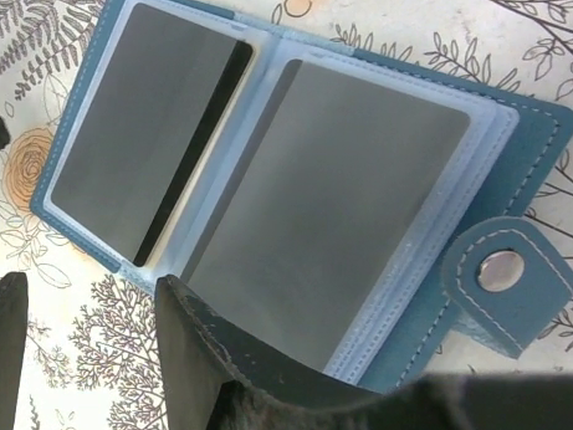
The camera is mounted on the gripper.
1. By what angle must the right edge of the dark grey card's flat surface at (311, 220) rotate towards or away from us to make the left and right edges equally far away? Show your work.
Normal (right, down, forward): (-0.28, -0.07, -0.96)
Result: Turn it away from us by 14 degrees.
